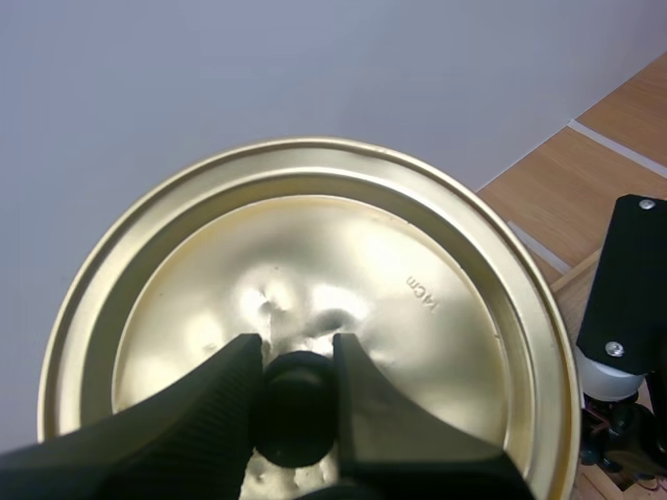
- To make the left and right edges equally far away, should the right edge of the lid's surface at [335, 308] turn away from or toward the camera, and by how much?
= Turn it away from the camera by 5°.
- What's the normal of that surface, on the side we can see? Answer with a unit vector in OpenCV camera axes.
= [-0.08, -0.16, -0.98]
